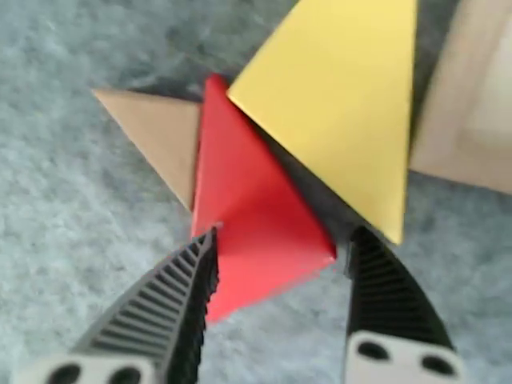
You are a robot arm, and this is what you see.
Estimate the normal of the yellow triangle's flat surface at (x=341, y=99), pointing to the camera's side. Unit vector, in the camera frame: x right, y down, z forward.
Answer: (-0.15, 0.37, -0.92)
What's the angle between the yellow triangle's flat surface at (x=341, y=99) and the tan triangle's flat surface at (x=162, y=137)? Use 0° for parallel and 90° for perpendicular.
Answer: 2°.
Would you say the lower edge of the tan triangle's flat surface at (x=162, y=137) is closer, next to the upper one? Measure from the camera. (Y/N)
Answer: N
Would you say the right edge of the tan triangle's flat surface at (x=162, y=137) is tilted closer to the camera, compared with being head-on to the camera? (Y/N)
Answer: Y
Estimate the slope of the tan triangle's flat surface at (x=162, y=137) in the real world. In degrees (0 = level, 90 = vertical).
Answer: 3°.
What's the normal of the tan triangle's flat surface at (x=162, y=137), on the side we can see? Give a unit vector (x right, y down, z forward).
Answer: (-0.11, 0.37, -0.92)
